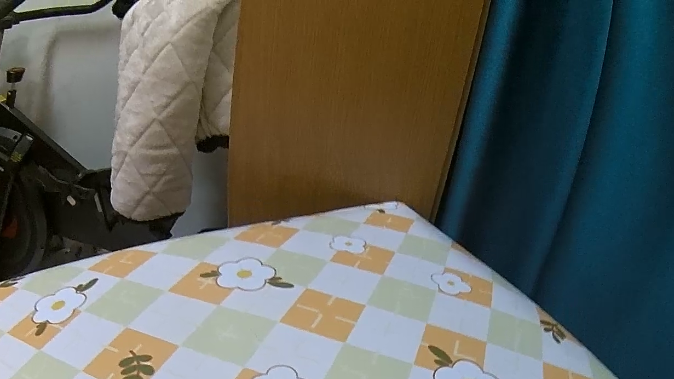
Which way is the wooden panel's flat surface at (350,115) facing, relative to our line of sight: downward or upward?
Downward.
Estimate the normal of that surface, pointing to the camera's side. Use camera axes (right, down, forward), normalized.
x=-0.02, y=0.35, z=-0.94
